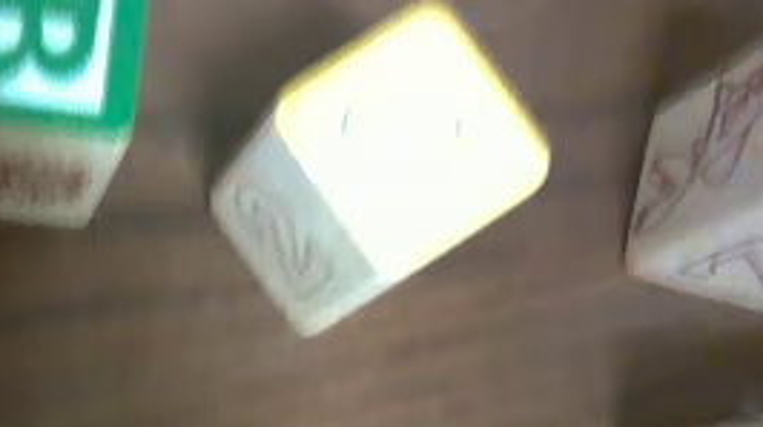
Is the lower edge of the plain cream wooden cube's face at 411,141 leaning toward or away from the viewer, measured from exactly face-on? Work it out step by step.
Normal (right, down, forward): x=0.40, y=-0.33, z=-0.85
Result: Toward the viewer
